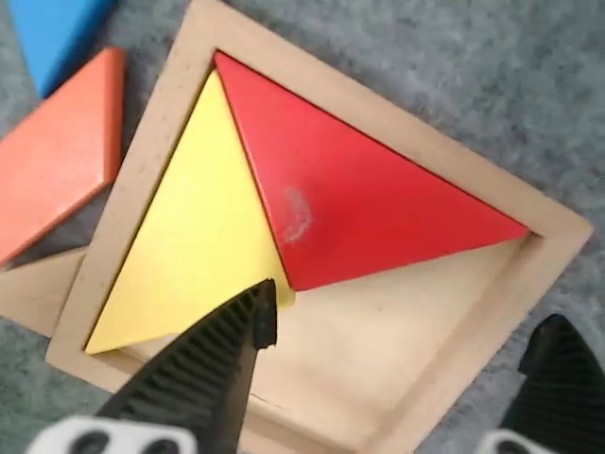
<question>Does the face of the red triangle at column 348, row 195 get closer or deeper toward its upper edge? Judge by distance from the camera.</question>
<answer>Closer</answer>
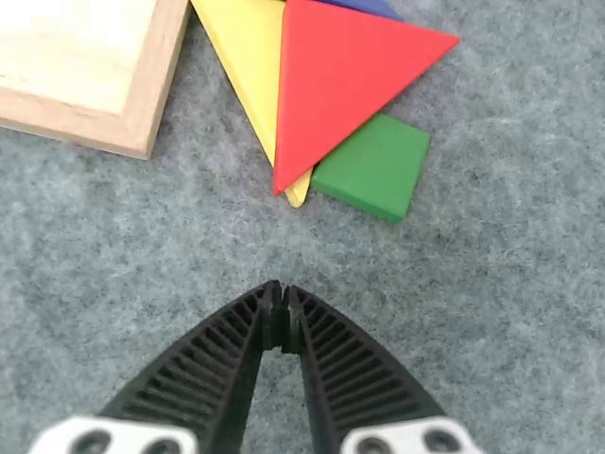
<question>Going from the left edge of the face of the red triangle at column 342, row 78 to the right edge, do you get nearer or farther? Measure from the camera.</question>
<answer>Farther</answer>
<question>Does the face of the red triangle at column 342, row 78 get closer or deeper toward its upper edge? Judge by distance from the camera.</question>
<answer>Deeper</answer>
